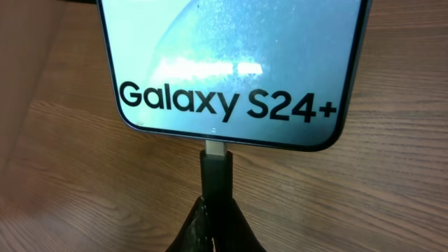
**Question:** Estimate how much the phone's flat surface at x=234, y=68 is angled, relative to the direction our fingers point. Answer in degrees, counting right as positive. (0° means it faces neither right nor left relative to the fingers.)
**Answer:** -13

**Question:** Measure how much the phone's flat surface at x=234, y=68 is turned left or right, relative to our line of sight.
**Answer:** 11° left

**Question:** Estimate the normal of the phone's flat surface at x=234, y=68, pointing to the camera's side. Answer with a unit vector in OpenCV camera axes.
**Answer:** x=-0.23, y=0.36, z=-0.90

